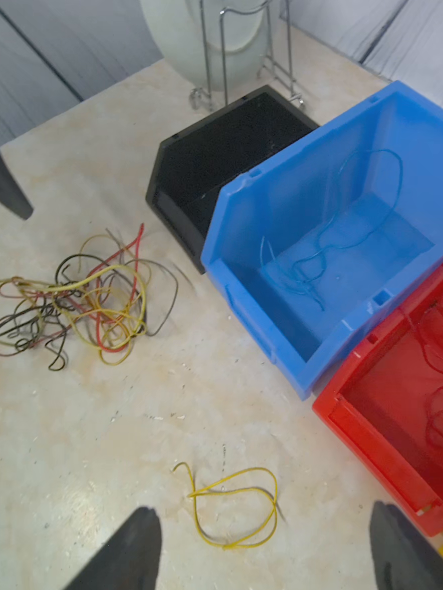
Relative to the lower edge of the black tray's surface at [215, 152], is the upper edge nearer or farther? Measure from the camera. nearer
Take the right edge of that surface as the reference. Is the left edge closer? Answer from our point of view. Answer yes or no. yes
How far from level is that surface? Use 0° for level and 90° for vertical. 89 degrees
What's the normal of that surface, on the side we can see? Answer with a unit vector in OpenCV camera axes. (0.50, 0.69, -0.52)
